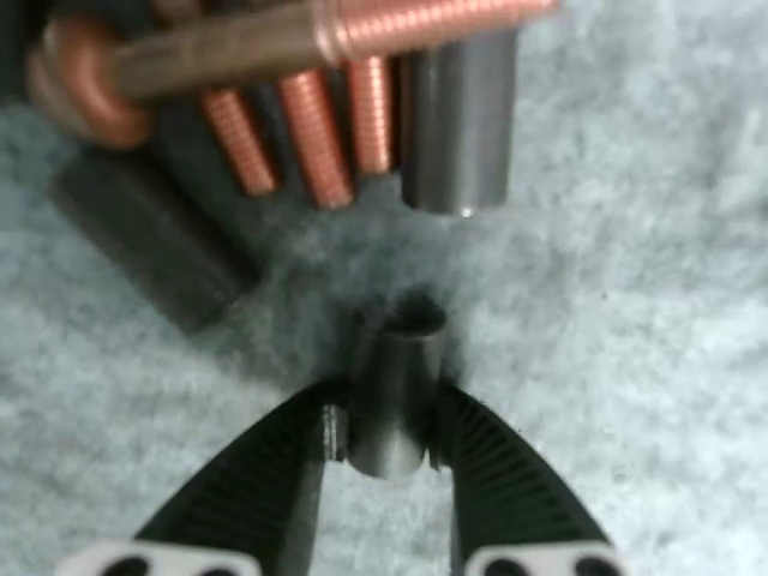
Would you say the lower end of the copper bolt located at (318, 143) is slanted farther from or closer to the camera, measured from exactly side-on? Farther from the camera
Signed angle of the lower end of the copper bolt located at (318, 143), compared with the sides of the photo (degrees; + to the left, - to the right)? -17
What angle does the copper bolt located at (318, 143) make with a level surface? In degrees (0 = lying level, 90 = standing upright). 1 degree
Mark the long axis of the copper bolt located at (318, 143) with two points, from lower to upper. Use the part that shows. (338, 207) and (296, 73)
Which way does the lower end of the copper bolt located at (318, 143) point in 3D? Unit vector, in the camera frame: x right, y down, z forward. [0.25, 0.86, 0.45]
